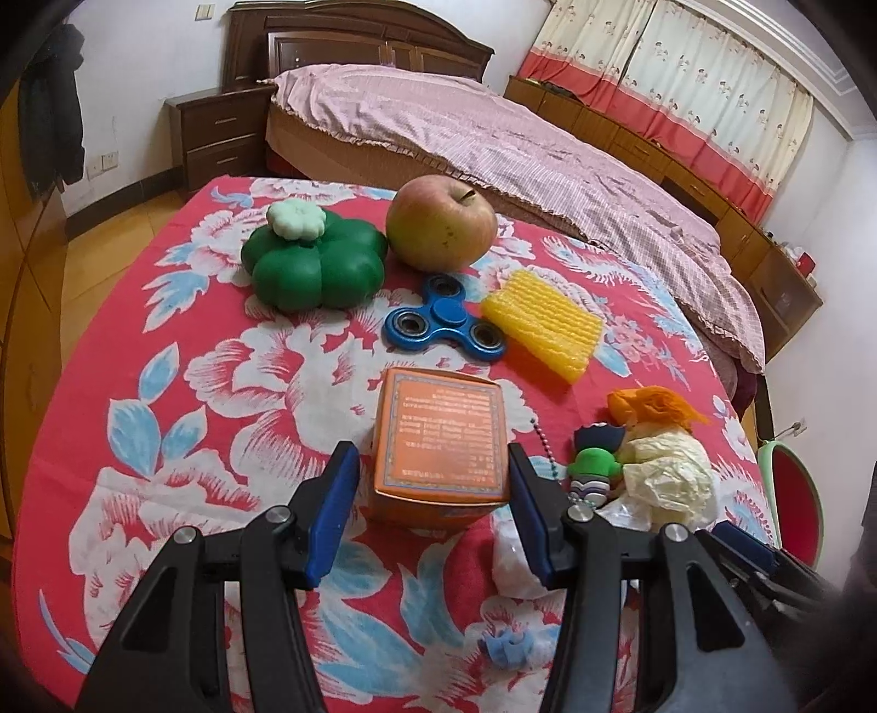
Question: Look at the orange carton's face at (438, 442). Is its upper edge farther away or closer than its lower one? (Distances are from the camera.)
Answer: farther away

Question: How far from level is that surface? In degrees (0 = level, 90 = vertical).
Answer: 6°

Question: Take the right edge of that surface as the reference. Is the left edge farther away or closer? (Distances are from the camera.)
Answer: closer

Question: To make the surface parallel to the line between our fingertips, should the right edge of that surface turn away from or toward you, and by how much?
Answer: turn it 12° toward me

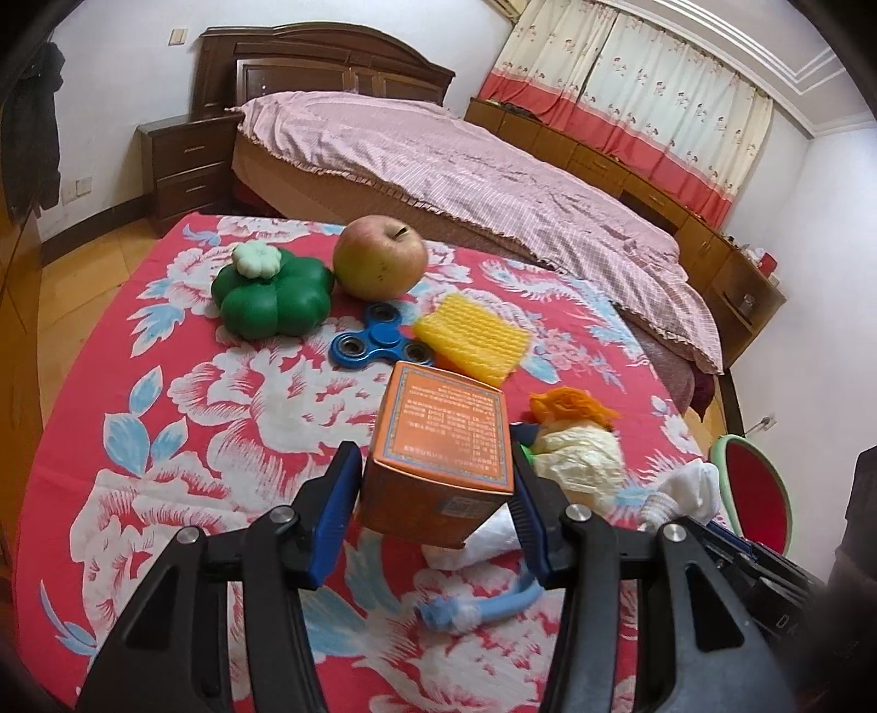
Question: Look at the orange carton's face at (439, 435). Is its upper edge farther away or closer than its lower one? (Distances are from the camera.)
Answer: farther away

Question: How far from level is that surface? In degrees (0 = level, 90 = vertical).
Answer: 2°

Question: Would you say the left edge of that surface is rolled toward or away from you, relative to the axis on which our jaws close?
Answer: toward

